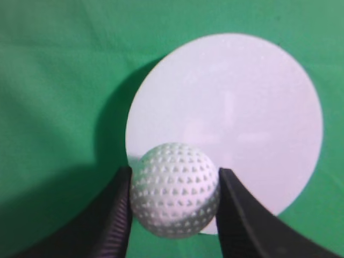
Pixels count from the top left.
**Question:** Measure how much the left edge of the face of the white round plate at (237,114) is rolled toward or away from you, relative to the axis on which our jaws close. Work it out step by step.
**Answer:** Normal (right, down, forward): (0.08, 0.17, -0.98)
Line between the fingertips: (1.00, 0.01, 0.00)
Result: toward by 5 deg

